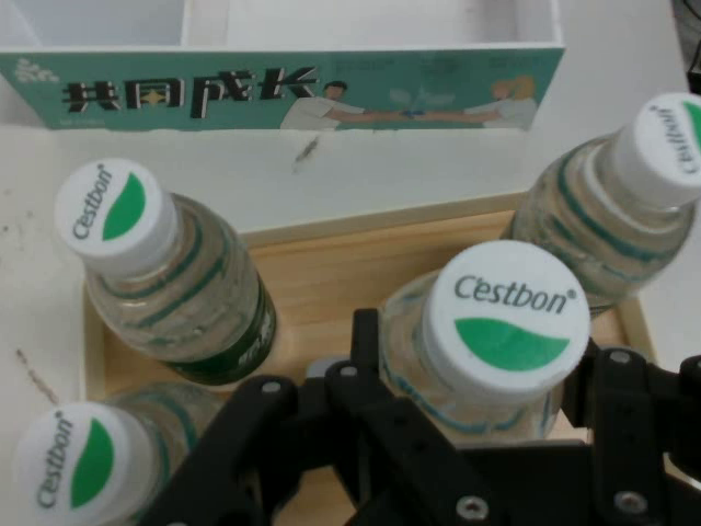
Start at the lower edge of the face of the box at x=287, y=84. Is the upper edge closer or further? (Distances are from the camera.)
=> closer
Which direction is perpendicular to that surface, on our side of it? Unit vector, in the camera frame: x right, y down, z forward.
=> (0.00, 0.95, -0.32)
